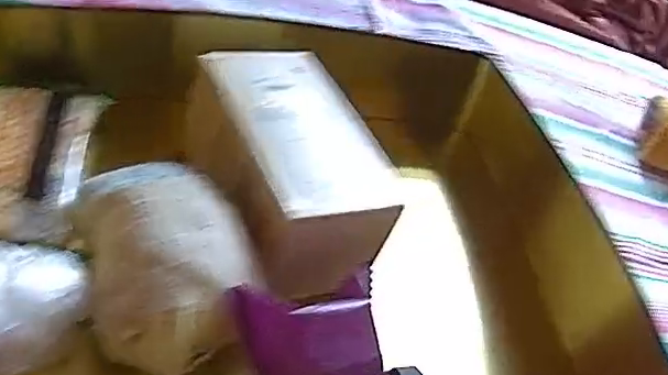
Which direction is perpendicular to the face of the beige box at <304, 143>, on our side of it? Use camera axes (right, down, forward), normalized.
x=0.33, y=-0.70, z=-0.63
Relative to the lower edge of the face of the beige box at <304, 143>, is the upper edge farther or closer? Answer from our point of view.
farther
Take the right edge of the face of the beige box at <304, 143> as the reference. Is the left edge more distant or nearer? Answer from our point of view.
nearer
